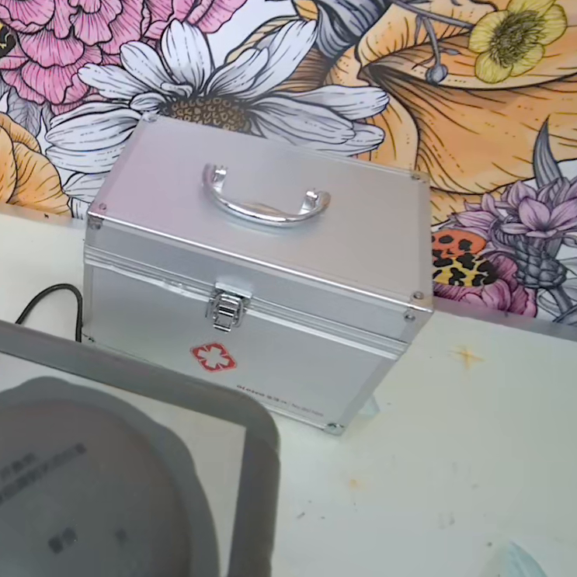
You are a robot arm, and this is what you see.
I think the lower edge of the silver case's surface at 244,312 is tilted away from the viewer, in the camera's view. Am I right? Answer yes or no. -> Yes
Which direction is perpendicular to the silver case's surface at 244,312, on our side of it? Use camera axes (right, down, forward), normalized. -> (-0.11, 0.65, -0.75)
